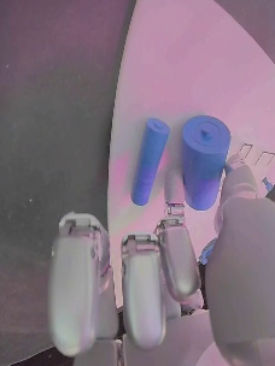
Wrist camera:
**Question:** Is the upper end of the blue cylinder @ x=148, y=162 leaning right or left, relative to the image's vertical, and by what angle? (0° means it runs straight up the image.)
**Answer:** Right by 16 degrees

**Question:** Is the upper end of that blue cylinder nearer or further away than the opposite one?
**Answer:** Nearer

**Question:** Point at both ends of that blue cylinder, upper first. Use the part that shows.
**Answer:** x=161, y=121 and x=137, y=204

